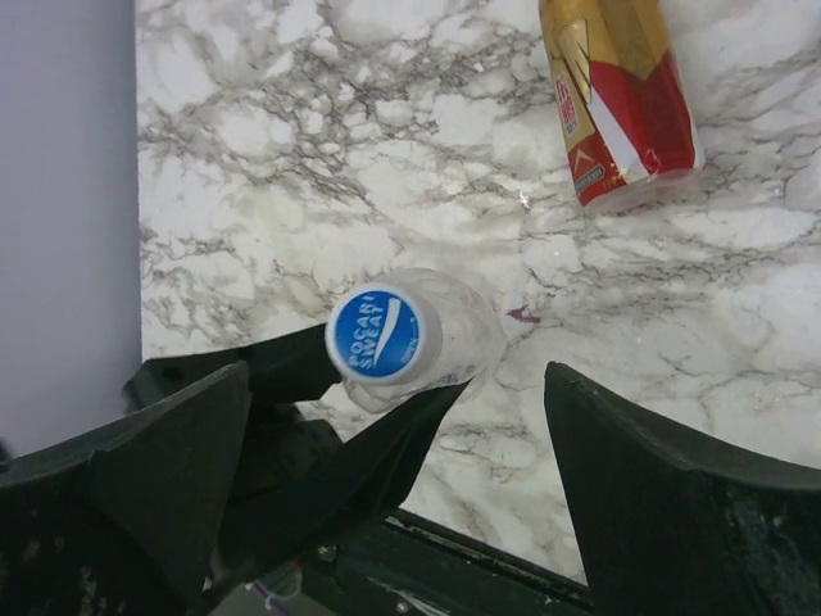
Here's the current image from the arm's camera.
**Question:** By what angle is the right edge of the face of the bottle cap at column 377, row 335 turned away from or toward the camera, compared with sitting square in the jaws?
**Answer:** toward by 7 degrees

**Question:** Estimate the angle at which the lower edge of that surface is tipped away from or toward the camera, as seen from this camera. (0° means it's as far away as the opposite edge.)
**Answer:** toward by 6 degrees

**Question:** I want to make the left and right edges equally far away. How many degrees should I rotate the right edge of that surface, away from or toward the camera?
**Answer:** turn it away from the camera by 12 degrees

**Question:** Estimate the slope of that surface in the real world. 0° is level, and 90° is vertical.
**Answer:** 28 degrees

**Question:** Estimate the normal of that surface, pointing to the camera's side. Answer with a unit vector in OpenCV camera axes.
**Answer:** [-0.14, -0.15, -0.98]

